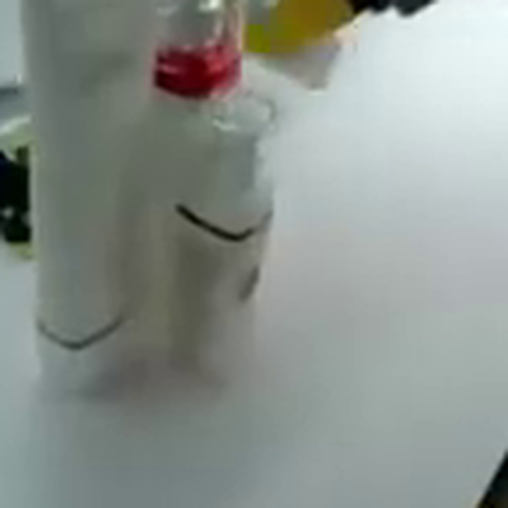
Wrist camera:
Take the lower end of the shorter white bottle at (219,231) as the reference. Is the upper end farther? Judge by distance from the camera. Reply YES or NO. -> NO
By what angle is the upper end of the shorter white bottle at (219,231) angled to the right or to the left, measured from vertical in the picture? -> 6 degrees right
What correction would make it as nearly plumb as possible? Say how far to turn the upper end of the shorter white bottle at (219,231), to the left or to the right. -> turn it 4 degrees right
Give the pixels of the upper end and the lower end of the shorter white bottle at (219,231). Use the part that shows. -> (232,91) and (201,371)
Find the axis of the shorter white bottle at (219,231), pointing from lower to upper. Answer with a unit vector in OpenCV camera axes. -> x=0.12, y=-0.81, z=-0.57
